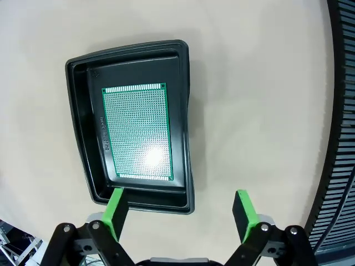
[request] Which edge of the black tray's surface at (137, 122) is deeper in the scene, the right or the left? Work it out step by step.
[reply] Normal (right, down, forward): x=-0.17, y=0.32, z=-0.93
Result: left
